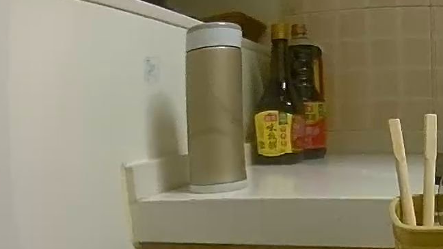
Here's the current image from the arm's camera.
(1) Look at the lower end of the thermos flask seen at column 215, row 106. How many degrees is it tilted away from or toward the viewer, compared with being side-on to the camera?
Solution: 5 degrees toward.
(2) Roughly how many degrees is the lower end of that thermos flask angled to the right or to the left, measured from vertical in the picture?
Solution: 1 degree right.
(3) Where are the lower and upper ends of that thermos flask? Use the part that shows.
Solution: column 218, row 191 and column 216, row 21
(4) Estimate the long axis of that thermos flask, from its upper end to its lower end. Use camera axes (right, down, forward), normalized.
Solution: x=0.04, y=1.00, z=-0.03
